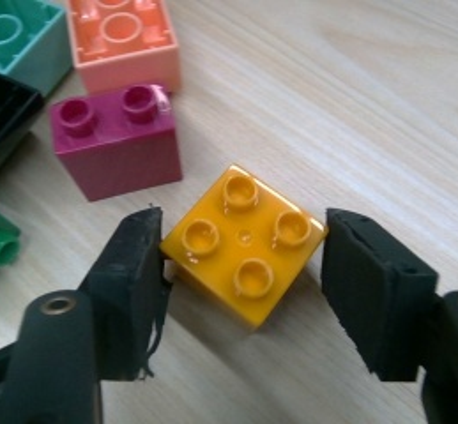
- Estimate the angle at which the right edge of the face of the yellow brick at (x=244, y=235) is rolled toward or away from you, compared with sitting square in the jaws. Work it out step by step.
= Normal (right, down, forward): [0.01, -0.33, -0.94]
Line between the fingertips: [1.00, 0.01, 0.06]
Result: 2 deg toward
